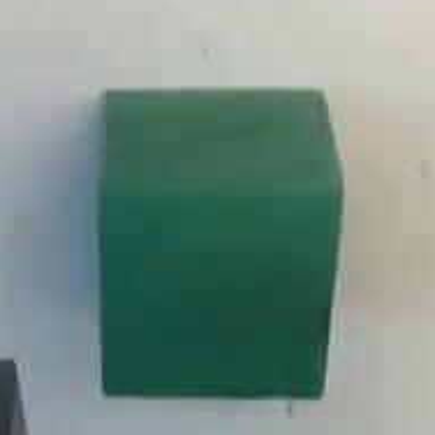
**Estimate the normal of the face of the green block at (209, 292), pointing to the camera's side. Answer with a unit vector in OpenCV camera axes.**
[0.03, 0.46, -0.89]

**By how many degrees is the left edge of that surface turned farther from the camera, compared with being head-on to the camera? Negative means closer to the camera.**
-1

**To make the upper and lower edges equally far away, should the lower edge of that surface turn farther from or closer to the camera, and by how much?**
turn it closer to the camera by 30°

